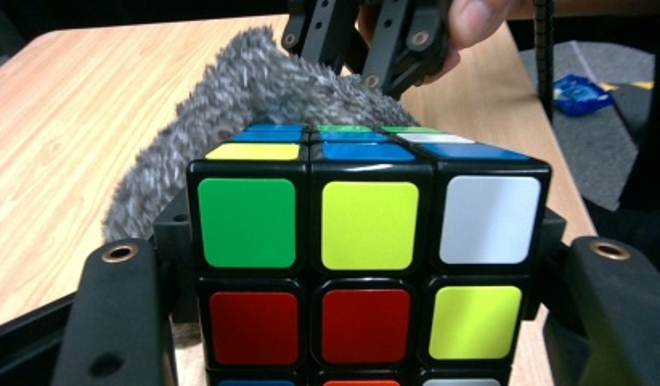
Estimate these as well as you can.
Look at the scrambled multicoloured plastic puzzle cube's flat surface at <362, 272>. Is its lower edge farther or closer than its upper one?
Farther.
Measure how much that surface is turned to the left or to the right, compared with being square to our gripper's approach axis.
0 deg.
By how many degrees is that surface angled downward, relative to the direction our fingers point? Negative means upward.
0
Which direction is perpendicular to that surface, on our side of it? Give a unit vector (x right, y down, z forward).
x=0.03, y=0.30, z=-0.95
